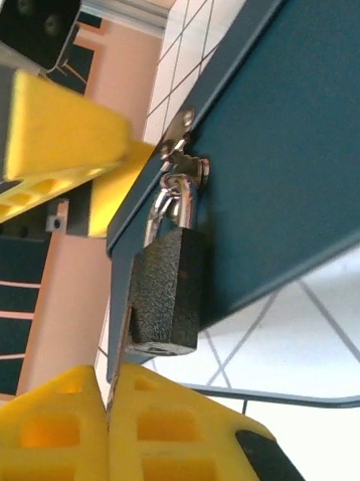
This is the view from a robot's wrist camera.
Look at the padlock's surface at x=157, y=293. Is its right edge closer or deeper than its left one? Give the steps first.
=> Normal (right, down, forward): x=-0.78, y=-0.23, z=-0.58
Result: Closer
